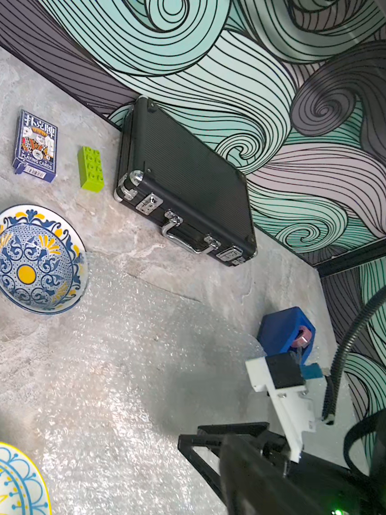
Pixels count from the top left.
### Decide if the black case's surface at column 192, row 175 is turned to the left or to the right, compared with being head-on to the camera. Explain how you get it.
Normal (right, down, forward): (0.72, -0.38, -0.57)
Result: right

